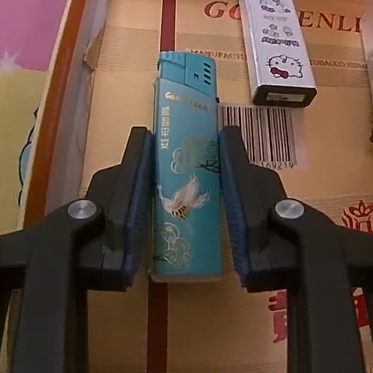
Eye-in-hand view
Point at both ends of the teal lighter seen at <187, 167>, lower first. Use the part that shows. <189, 282> and <185, 51>
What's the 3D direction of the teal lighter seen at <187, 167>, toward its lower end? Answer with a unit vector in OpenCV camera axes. [0.02, 0.97, -0.23]
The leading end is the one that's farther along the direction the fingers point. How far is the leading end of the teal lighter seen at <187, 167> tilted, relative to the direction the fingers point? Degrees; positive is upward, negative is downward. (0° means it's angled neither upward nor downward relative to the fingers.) 39
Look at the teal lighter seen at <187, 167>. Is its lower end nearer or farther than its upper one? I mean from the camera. nearer
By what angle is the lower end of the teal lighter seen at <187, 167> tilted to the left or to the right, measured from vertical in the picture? 1° right
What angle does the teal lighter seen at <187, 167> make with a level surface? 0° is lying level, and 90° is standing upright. 3°
